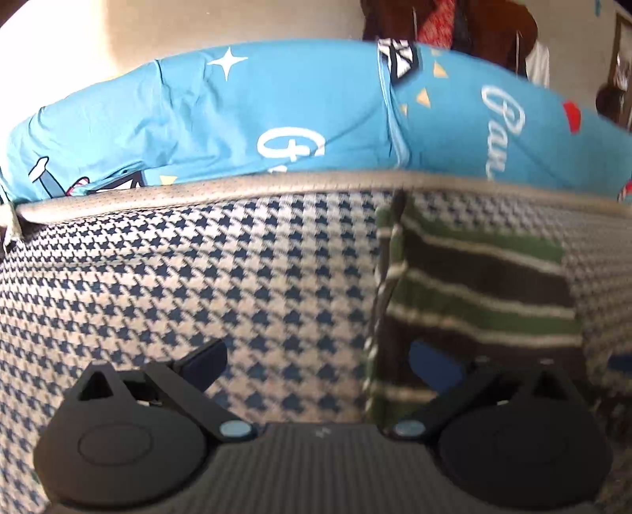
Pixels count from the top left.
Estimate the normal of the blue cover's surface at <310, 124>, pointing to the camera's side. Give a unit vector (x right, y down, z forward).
[0.06, 0.43, -0.90]

